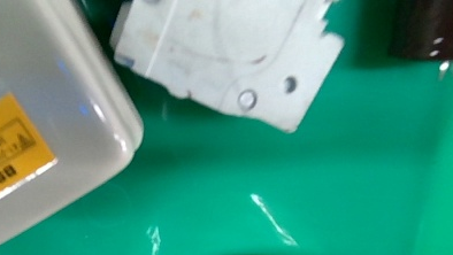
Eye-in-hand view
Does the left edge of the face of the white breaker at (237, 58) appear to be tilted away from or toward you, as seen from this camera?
toward

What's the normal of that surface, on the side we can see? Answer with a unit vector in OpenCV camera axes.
x=0.20, y=0.22, z=-0.96

